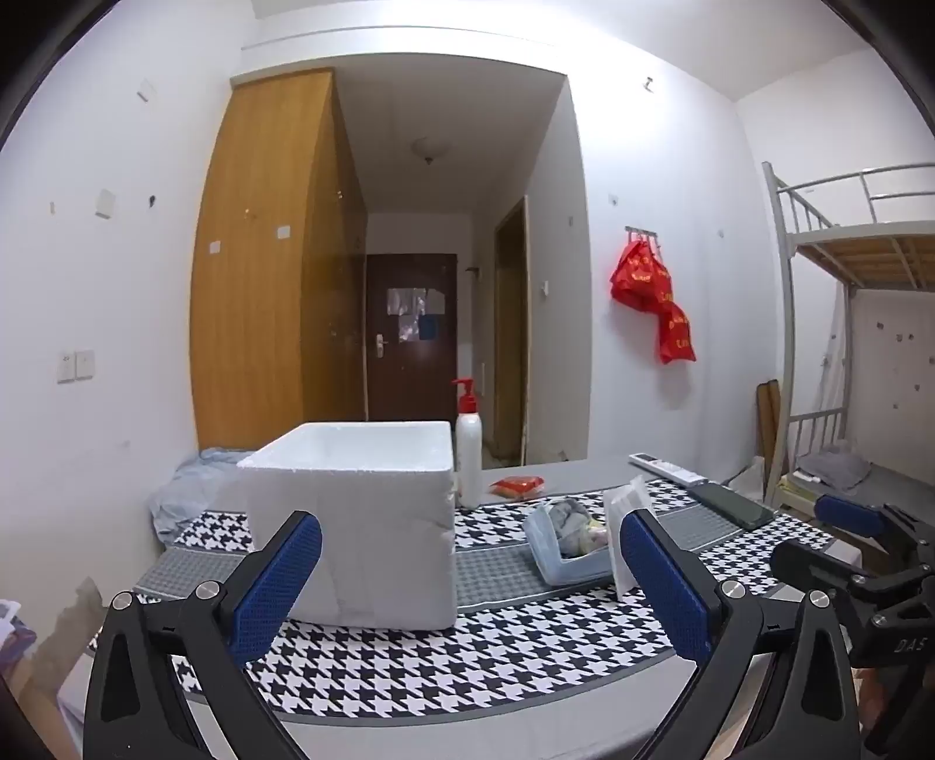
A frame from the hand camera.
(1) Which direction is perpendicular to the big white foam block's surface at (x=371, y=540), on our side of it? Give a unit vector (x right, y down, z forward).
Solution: [0.07, 0.09, -0.99]
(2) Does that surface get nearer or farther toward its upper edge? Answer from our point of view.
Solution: nearer
